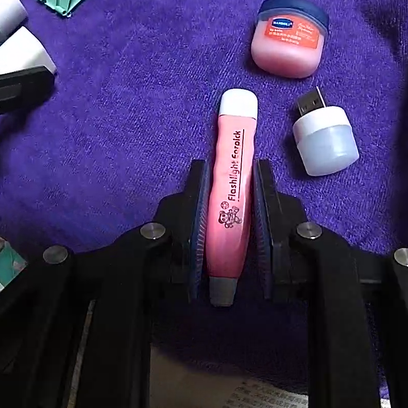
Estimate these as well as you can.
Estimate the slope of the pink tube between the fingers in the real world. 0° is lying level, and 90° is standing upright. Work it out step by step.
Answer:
Ends: upper x=240, y=89; lower x=218, y=306
Axis, lower to upper (right, down, forward): x=0.12, y=-0.98, z=0.17
Up: x=-0.11, y=-0.20, z=-0.97
Result: 1 degree
